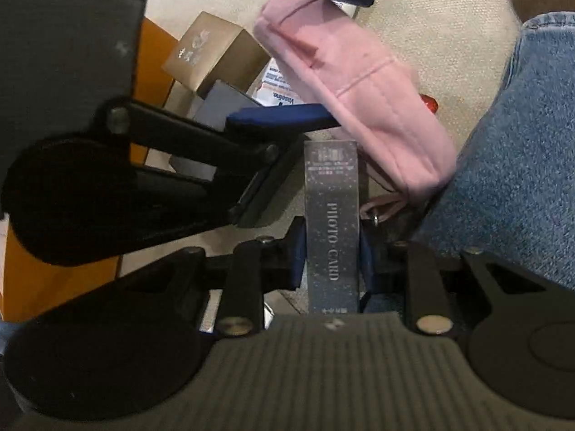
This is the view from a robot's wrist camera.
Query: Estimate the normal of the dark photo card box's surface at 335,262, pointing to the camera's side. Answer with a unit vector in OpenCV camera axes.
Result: [-0.10, 0.06, -0.99]
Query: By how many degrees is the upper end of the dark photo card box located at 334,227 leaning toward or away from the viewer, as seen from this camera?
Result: toward by 2°
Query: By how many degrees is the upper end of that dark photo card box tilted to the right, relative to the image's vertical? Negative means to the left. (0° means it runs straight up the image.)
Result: 2
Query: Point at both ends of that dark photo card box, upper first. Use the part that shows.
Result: 336,140 and 331,313
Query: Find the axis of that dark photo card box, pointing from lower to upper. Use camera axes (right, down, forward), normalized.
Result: [0.04, -1.00, 0.00]
